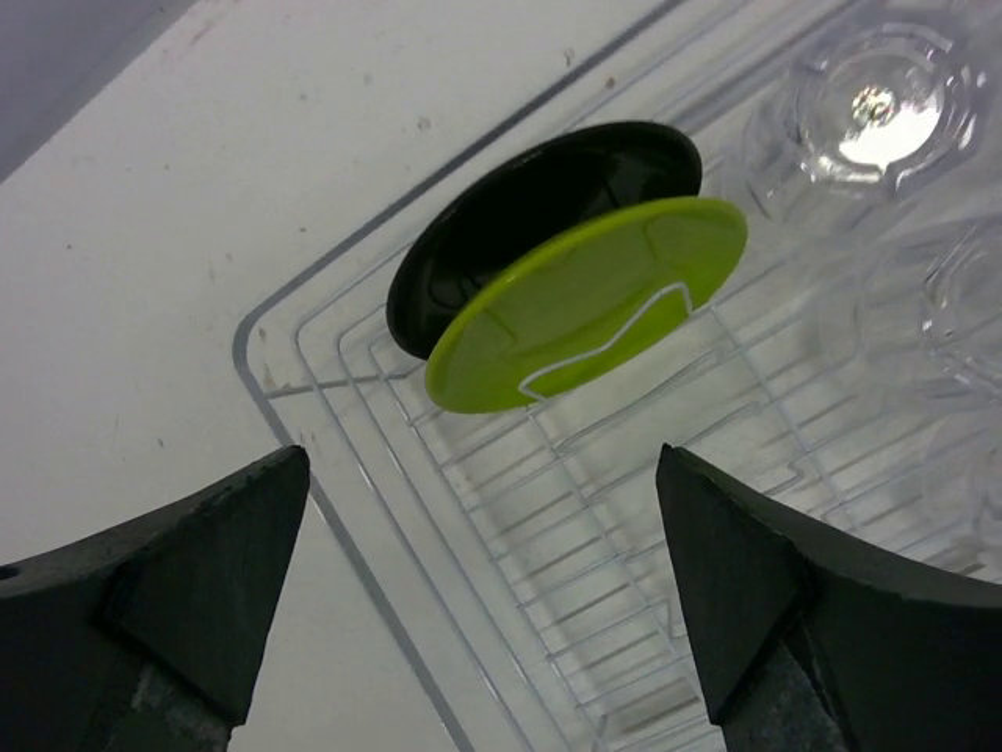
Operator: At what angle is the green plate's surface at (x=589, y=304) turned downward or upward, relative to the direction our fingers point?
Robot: Downward by 12 degrees
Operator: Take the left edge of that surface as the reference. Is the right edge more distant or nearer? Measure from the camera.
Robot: More distant
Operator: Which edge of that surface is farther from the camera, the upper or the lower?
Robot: The lower edge
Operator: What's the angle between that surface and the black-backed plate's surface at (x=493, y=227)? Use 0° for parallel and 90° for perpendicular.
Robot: 2 degrees
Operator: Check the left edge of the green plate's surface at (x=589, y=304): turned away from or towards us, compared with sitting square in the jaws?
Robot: Towards us
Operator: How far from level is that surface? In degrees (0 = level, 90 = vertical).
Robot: 67 degrees
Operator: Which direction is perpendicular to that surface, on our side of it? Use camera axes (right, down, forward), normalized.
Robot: (0.38, 0.80, -0.46)
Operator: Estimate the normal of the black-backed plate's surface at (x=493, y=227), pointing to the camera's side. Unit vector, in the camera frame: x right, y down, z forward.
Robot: (0.36, 0.79, -0.50)
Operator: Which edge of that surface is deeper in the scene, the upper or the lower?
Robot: The lower edge
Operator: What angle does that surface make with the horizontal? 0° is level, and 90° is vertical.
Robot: 65 degrees
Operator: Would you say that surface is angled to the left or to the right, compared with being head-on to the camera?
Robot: To the right
